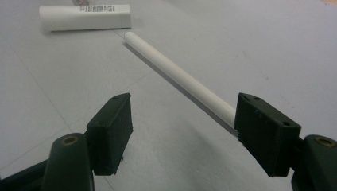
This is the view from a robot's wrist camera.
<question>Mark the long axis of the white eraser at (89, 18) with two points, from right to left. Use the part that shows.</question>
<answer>(130, 17) and (40, 18)</answer>
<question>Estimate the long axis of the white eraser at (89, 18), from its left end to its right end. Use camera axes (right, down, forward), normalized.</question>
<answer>x=0.97, y=-0.11, z=0.22</answer>
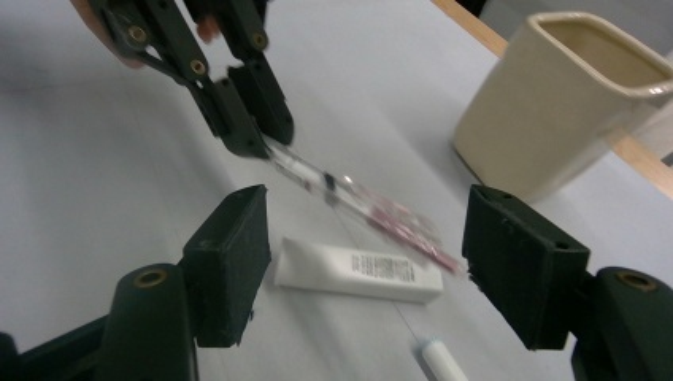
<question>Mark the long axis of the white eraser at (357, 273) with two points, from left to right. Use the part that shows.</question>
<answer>(274, 259) and (443, 287)</answer>
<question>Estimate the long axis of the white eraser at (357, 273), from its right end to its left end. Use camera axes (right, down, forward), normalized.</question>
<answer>x=-0.97, y=-0.20, z=-0.16</answer>
